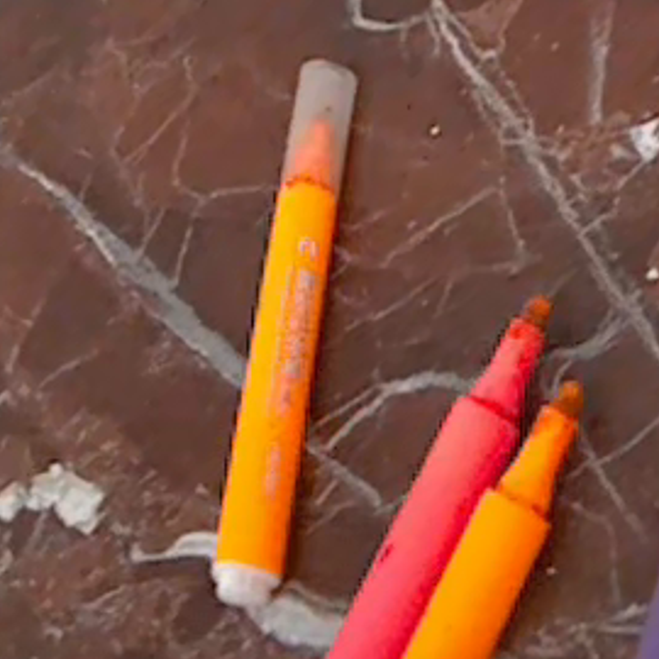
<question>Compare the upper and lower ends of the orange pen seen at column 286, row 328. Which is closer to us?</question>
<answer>the lower end</answer>
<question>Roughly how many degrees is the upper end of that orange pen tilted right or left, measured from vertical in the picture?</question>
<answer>right by 9 degrees</answer>
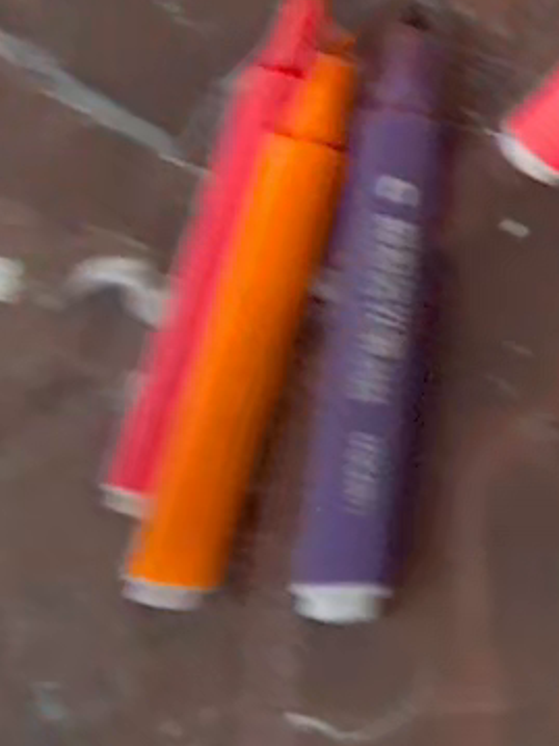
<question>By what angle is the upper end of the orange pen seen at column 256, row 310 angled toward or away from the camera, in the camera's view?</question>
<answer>toward the camera by 3 degrees</answer>
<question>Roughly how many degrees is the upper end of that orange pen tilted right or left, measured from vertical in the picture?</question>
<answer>right by 17 degrees</answer>
